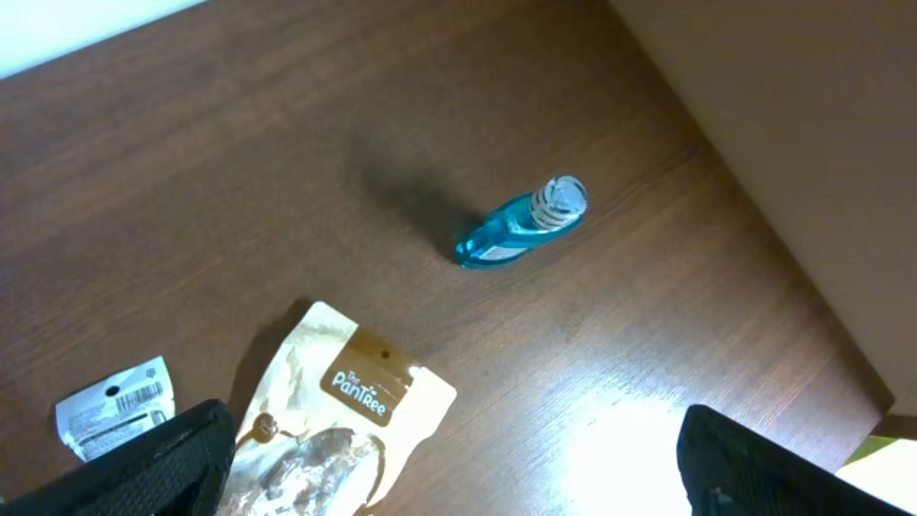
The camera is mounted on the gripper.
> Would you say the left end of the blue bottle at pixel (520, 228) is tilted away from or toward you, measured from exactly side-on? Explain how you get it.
Ends: left (457, 262); right (586, 192)
Axis, right to left (right, down, forward): [-0.41, 0.23, 0.88]
Result: Away
